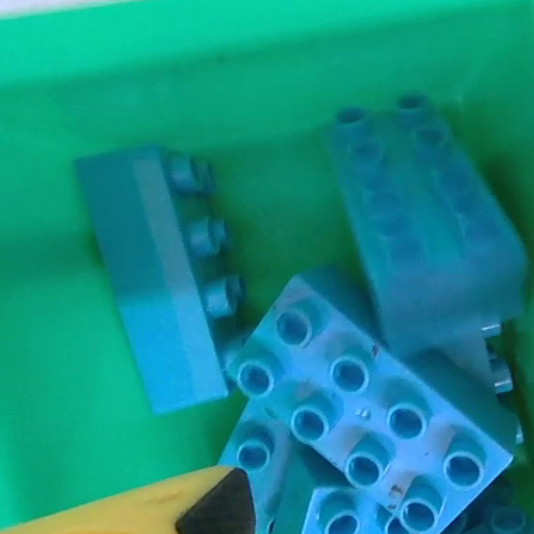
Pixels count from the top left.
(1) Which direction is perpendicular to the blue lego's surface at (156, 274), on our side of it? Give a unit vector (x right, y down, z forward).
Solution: (-0.15, 0.07, -0.99)
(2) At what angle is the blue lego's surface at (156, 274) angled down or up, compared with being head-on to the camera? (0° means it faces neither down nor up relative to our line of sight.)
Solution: 5° down
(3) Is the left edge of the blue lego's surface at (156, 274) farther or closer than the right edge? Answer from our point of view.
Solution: farther
